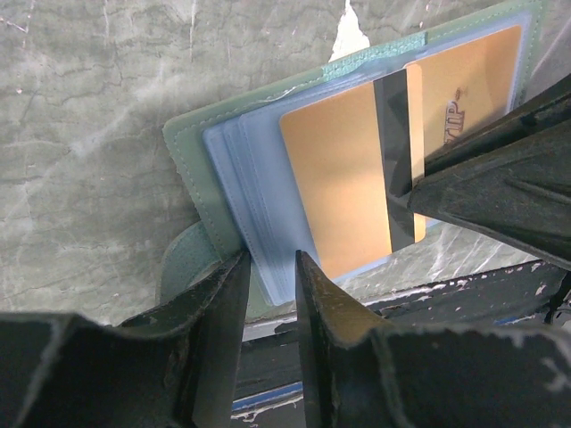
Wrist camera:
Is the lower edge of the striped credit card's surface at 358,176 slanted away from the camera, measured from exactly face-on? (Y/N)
Y
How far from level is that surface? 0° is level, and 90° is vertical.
4°
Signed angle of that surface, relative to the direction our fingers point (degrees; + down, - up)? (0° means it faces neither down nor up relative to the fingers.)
-20
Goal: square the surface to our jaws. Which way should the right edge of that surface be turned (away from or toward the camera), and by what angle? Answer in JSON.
{"turn": "toward", "degrees": 19}
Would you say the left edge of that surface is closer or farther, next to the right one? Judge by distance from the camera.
closer
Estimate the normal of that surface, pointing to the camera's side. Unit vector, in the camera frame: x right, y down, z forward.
[0.32, 0.47, -0.82]
